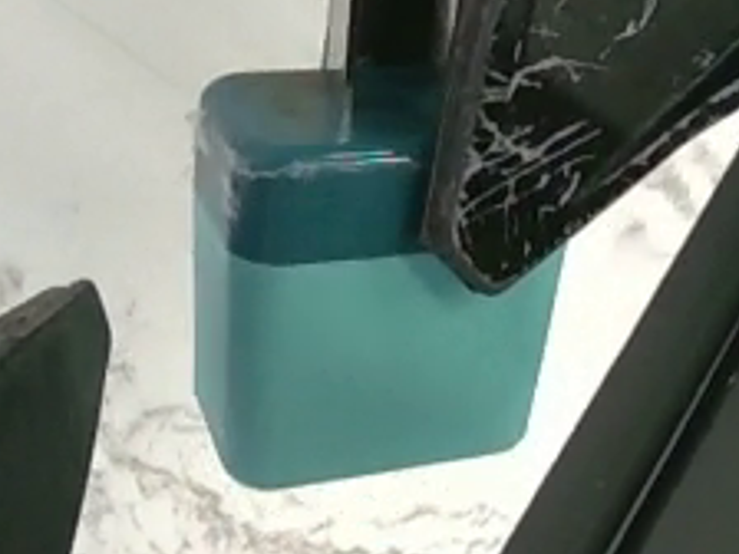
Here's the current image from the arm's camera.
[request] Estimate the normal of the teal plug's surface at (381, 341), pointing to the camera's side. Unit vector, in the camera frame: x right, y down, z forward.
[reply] (0.29, 0.50, -0.81)
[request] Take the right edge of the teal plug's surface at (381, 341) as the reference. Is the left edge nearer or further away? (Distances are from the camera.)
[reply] Nearer
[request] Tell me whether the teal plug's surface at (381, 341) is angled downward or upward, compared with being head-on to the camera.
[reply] Down
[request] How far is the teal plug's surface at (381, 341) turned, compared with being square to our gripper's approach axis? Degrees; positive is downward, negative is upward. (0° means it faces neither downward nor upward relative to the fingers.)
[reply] -23
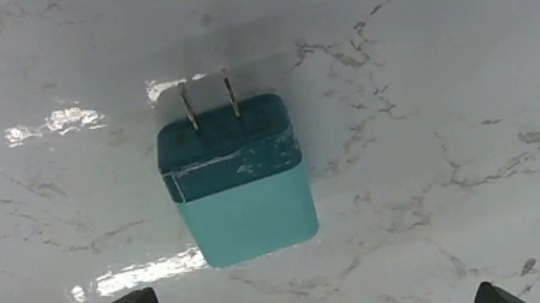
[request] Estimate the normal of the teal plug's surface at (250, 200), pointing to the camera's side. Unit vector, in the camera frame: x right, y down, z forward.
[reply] (0.17, 0.52, -0.84)
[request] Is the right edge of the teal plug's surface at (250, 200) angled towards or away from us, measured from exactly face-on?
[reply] Away
